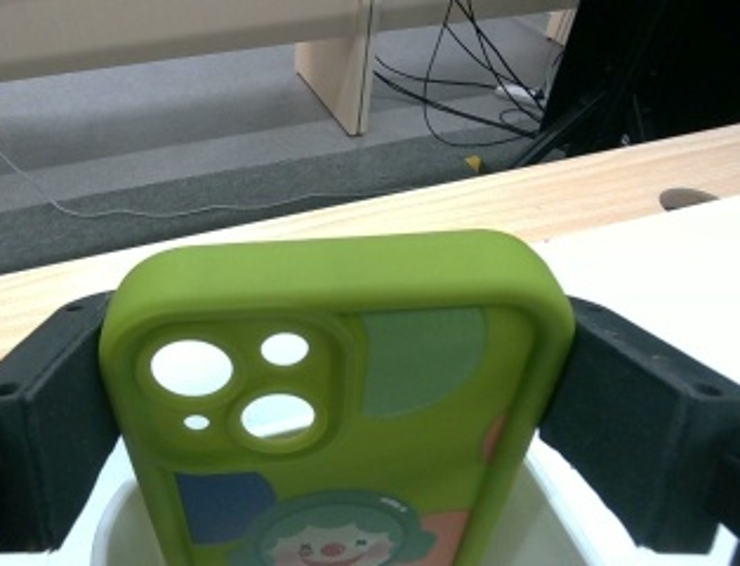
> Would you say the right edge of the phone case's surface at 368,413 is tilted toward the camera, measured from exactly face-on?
no
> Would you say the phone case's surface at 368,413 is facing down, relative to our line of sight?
yes
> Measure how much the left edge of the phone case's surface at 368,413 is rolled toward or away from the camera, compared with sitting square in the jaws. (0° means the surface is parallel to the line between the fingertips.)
4° toward
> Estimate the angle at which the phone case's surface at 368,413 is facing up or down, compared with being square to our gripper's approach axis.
18° down
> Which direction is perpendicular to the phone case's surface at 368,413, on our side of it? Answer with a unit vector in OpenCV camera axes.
[0.20, 0.58, -0.79]
